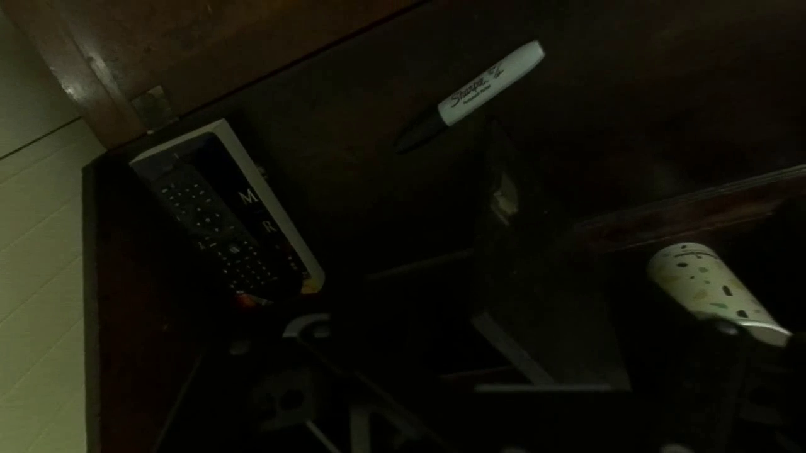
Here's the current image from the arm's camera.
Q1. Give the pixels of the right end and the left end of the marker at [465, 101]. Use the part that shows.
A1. [541, 46] and [396, 150]

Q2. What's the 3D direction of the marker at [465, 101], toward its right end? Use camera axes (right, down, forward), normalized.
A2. x=0.75, y=-0.45, z=-0.49

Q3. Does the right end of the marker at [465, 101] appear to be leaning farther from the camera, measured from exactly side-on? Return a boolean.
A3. False

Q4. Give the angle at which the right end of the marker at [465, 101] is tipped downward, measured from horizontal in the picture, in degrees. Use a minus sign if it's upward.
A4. -36

